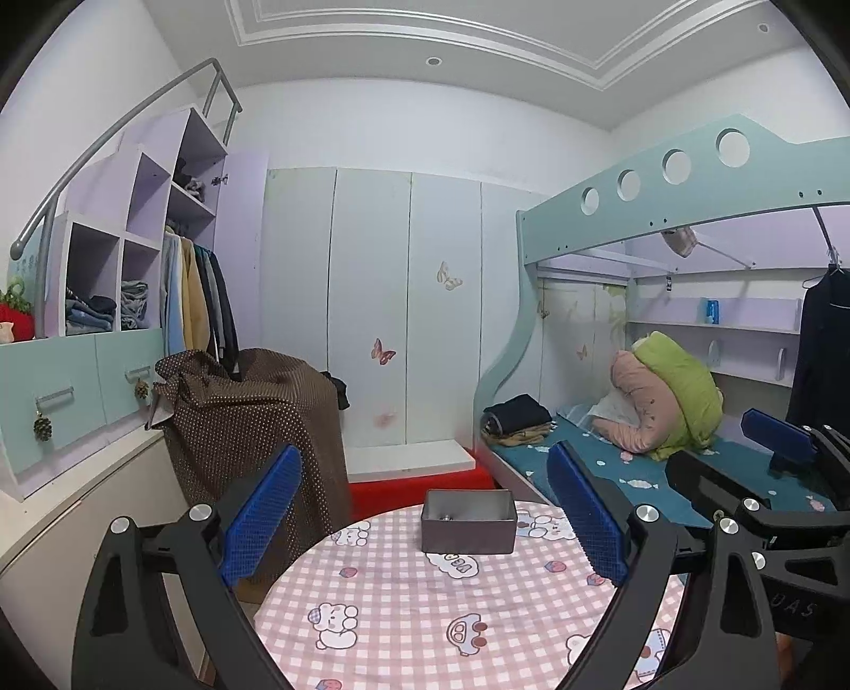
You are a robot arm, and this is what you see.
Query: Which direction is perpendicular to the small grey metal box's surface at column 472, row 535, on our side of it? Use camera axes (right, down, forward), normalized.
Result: [-0.12, 0.08, -0.99]
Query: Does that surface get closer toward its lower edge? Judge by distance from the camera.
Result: no
